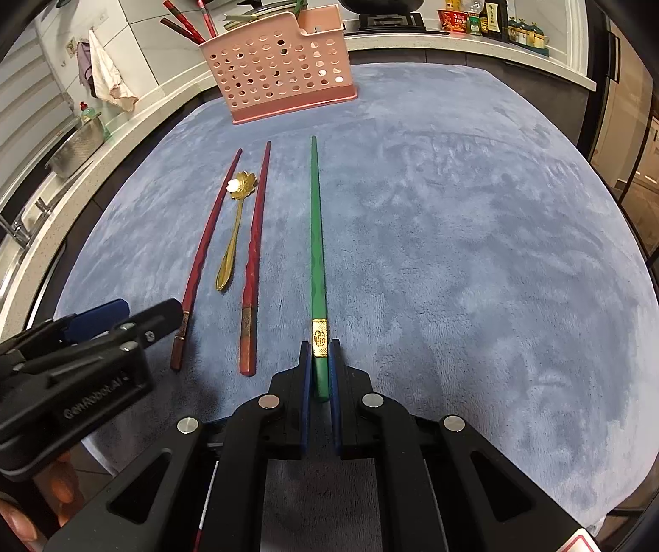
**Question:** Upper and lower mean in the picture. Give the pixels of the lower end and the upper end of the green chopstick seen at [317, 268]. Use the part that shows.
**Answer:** [321, 400] and [313, 136]

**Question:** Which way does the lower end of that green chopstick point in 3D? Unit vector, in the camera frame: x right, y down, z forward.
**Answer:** (0.05, 0.82, -0.56)

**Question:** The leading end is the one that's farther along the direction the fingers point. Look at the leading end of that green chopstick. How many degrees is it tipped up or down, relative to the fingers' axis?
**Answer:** 43 degrees up

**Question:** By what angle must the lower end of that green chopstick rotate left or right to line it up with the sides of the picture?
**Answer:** Turn it 2 degrees left

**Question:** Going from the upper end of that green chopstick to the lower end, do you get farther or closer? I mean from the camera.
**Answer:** Closer

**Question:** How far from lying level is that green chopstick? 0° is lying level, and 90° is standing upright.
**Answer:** 1 degree

